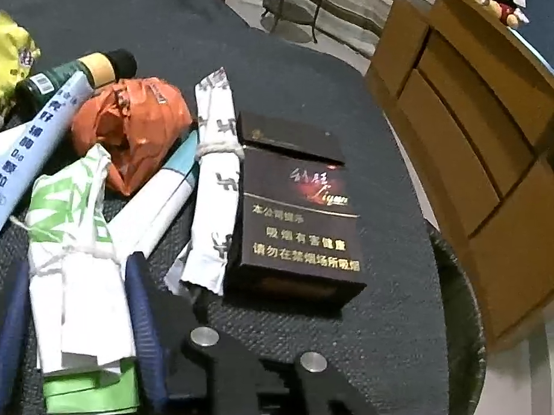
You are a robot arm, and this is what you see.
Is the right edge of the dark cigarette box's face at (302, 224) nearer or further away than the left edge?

further away

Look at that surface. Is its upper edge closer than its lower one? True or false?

false

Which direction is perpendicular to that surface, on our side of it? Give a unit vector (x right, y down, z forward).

x=0.38, y=-0.61, z=-0.70

